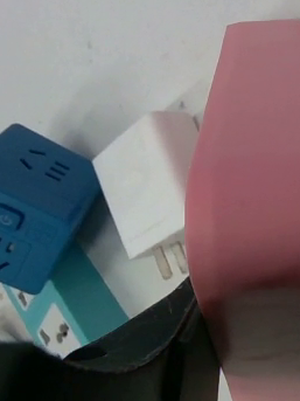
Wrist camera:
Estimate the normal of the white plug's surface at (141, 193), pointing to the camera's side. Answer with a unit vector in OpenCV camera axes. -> x=-0.75, y=0.09, z=-0.65
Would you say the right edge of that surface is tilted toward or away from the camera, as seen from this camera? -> Toward the camera
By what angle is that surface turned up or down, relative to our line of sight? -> Down by 7 deg
